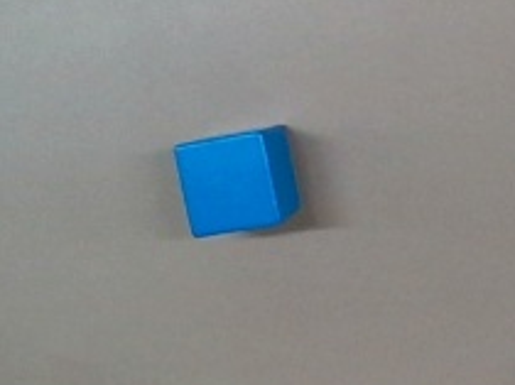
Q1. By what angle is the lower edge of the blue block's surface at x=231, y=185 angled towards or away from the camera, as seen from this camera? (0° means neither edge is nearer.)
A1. 7° away.

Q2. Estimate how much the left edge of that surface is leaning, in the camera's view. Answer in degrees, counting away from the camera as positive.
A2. 18

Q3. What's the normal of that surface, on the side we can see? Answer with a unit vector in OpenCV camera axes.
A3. [-0.28, 0.12, -0.95]

